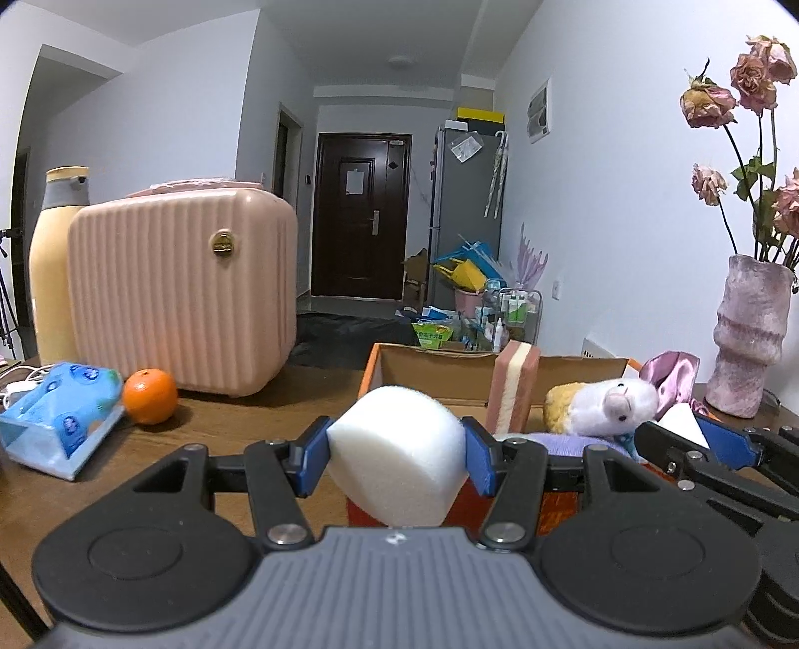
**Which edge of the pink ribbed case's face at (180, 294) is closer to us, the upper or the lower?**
Upper.

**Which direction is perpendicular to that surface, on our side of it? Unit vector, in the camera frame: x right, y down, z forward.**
x=0.03, y=0.26, z=-0.97

